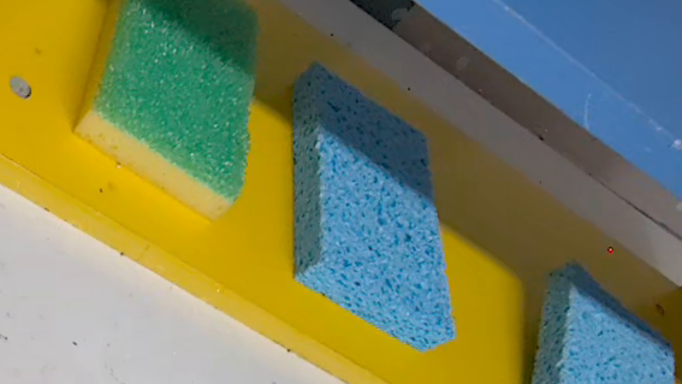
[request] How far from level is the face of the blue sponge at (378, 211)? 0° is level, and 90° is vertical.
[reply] 0 deg
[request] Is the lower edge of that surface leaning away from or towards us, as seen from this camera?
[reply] towards us
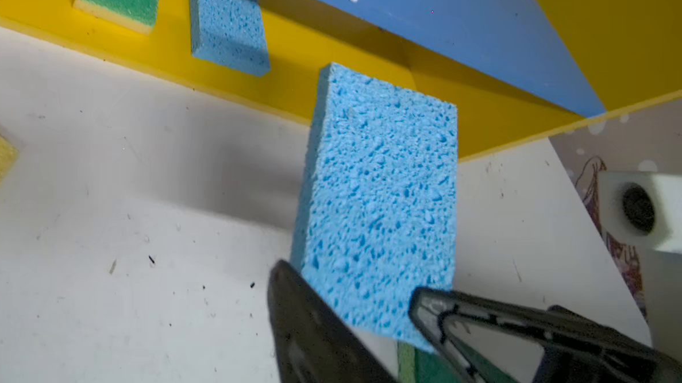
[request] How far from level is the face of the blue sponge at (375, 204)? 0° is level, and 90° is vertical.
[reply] 21 deg
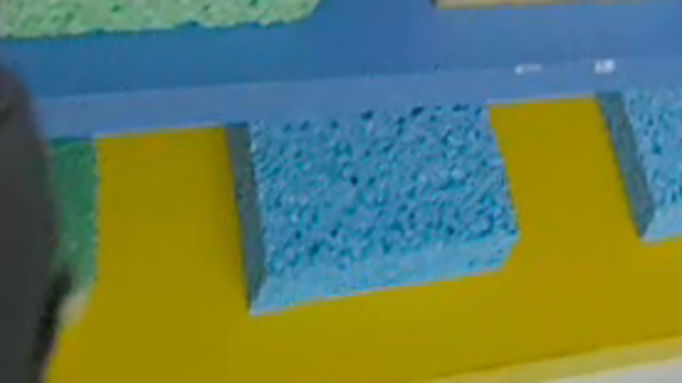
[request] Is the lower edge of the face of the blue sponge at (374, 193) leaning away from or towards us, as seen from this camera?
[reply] towards us
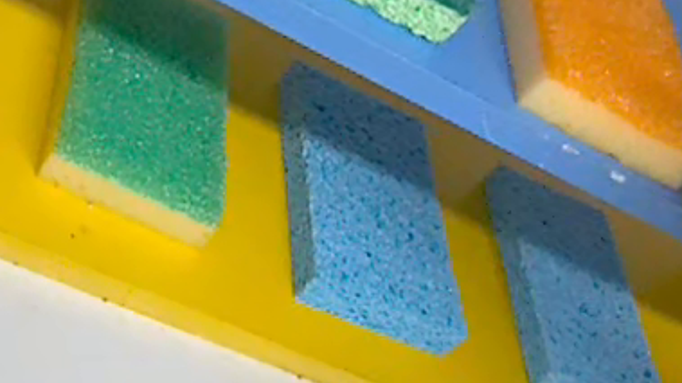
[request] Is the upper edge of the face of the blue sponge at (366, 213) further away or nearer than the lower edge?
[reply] further away
